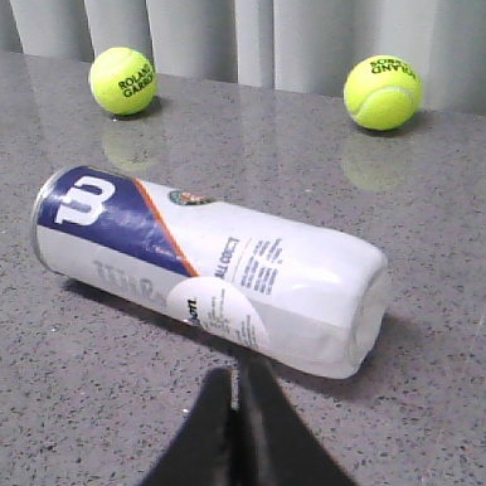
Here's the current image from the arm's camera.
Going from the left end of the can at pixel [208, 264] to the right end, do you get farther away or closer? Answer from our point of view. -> closer
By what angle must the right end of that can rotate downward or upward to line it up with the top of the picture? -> turn it 20° up
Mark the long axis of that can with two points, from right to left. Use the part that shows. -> [379, 327] and [35, 200]
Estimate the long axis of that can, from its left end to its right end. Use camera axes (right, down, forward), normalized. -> [0.85, 0.29, -0.43]
